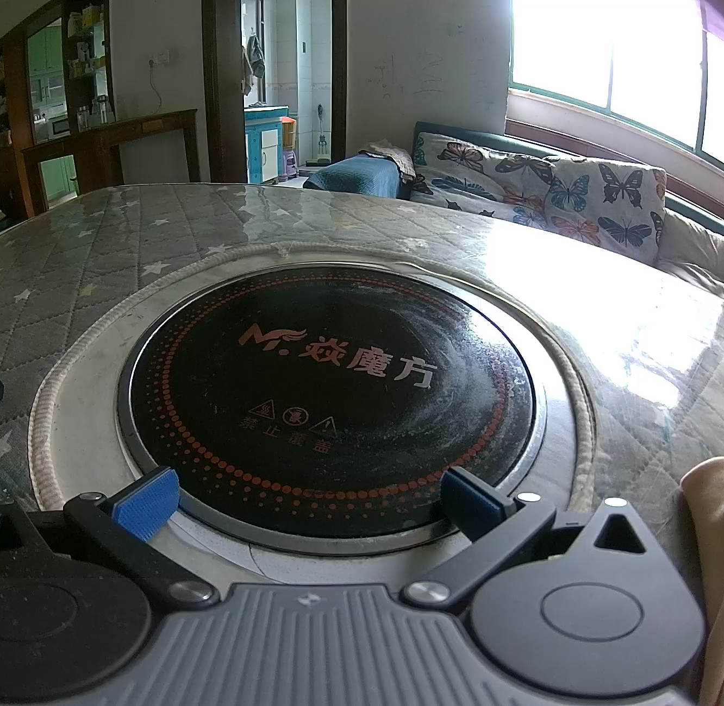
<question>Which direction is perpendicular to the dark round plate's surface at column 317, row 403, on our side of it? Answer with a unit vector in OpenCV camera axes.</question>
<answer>[0.08, -0.81, -0.58]</answer>
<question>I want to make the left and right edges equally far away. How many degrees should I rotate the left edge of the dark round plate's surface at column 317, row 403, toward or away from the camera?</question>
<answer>Turn it away from the camera by 1°.</answer>
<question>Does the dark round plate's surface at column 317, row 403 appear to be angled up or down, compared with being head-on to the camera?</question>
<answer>Up.</answer>
